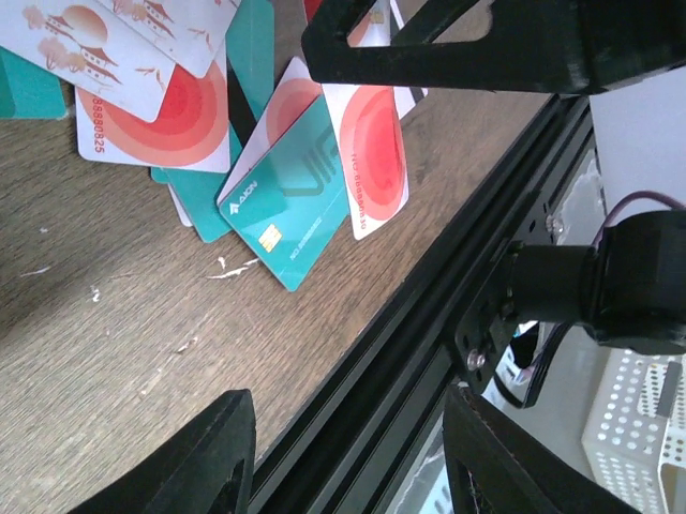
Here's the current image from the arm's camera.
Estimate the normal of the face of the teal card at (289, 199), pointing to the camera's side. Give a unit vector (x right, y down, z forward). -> [0.72, 0.03, -0.69]
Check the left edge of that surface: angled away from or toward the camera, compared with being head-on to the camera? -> Toward.
